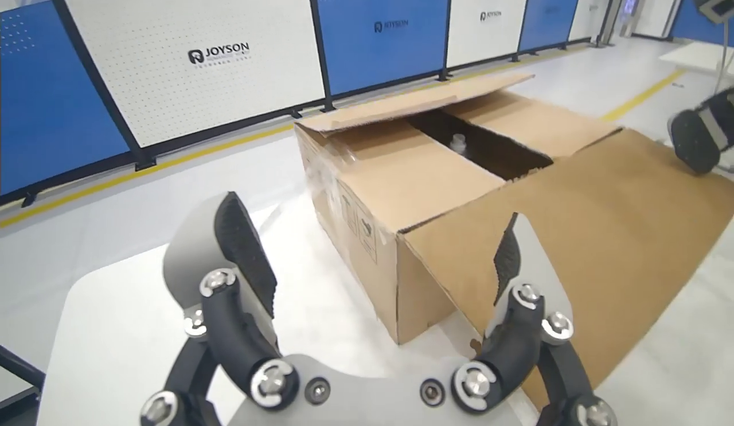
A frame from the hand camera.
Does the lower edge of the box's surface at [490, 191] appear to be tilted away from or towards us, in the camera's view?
Towards us
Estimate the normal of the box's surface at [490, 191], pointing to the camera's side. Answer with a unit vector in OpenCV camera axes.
[-0.03, -0.74, -0.67]
